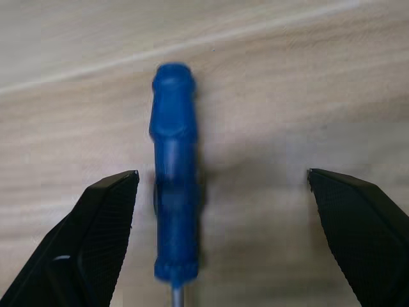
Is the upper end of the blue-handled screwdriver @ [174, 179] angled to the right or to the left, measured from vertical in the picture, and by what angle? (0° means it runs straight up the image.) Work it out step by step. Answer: Ends: upper [172, 62]; lower [178, 306]
Result: 1 deg left.
